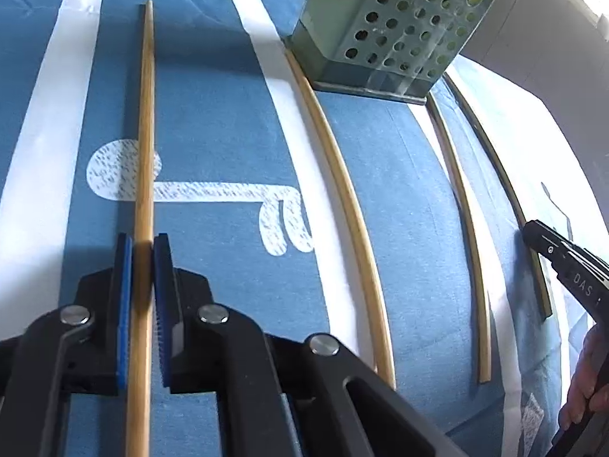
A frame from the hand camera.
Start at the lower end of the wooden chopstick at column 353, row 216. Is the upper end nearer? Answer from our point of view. nope
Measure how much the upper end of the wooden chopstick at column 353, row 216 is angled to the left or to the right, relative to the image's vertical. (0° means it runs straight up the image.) left by 16°
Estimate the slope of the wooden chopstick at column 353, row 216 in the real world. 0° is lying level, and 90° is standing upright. 1°
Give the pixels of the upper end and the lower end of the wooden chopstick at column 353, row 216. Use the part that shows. column 287, row 50 and column 388, row 390
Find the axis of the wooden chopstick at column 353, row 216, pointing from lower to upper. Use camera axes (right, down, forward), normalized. [-0.23, -0.89, 0.40]
